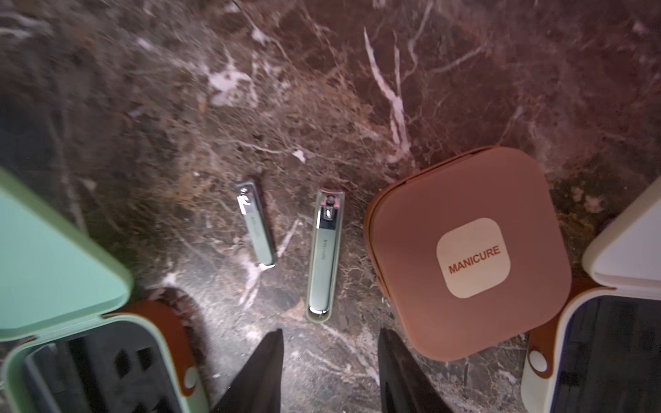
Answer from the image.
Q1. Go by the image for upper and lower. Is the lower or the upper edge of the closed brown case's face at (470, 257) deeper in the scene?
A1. Lower.

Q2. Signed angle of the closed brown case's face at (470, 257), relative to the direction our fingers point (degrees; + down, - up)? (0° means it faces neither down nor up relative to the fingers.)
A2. -21

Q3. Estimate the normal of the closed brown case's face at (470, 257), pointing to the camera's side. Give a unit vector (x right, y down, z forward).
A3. x=0.03, y=0.07, z=-1.00

